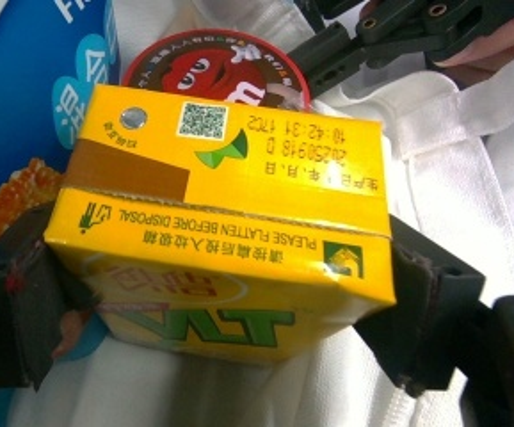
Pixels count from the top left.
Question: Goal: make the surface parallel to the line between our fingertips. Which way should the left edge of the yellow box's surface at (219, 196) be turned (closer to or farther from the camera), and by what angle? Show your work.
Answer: Normal (right, down, forward): (0.19, -0.39, -0.90)
Line between the fingertips: (0.97, 0.00, 0.23)
Result: Turn it closer to the camera by 1 deg

